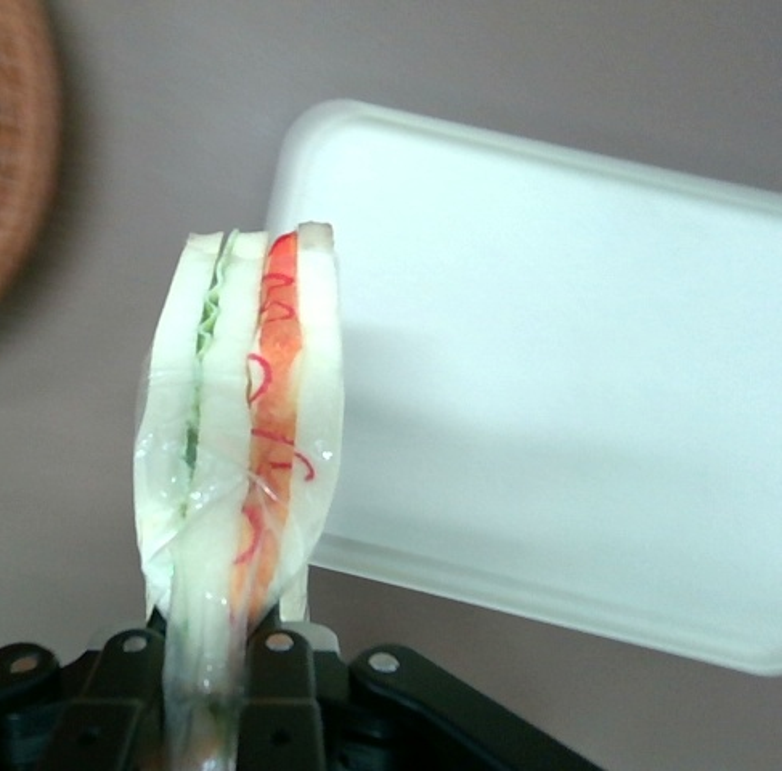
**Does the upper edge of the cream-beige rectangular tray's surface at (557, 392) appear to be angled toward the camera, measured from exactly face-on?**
yes

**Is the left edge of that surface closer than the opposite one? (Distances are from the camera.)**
yes

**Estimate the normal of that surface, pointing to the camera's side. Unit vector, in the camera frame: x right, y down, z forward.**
[0.09, 0.19, -0.98]

